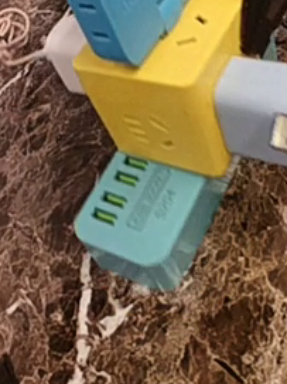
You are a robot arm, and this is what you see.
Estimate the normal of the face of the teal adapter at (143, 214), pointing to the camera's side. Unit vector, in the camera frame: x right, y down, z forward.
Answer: (-0.26, -0.43, -0.86)
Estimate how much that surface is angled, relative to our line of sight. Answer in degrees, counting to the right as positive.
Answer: -17
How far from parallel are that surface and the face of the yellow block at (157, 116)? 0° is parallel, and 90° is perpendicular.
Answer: 81°.
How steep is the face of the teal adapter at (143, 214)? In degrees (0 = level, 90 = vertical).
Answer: 6°.
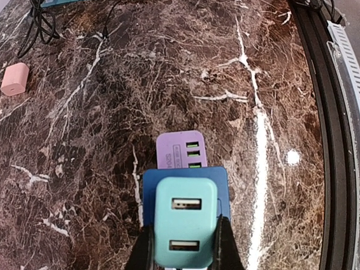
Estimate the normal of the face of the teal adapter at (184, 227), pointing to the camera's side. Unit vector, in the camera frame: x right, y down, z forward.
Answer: (-0.01, -0.16, -0.99)
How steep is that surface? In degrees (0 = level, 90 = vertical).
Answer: 11°.
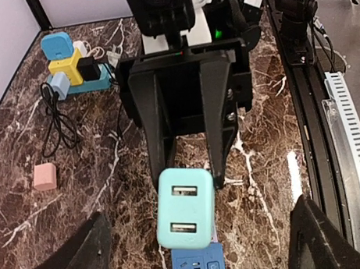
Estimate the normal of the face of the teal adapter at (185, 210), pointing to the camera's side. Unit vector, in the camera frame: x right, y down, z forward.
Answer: (-0.11, -0.20, -0.97)
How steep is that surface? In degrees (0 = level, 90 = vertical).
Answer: 19°.
